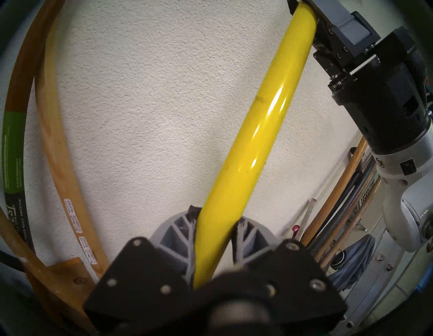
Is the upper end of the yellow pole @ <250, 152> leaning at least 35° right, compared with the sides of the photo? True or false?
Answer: false
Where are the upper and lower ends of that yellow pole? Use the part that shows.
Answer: <308, 4> and <190, 285>
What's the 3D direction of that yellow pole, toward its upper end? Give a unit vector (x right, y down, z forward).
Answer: x=0.40, y=-0.91, z=0.03
